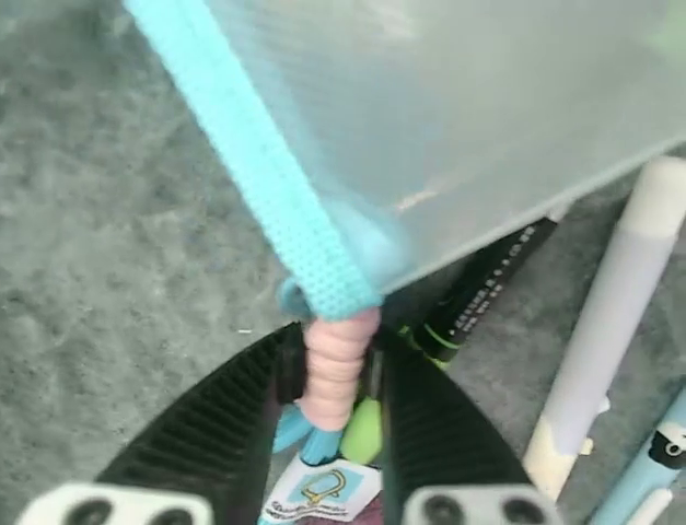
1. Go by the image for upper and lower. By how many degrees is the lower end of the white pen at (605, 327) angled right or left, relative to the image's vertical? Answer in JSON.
{"direction": "left", "degrees": 22}
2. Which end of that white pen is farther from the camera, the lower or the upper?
lower
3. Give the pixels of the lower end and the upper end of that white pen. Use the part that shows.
(537, 489) and (675, 157)
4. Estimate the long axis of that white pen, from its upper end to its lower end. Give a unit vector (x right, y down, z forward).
(-0.15, 0.91, 0.39)
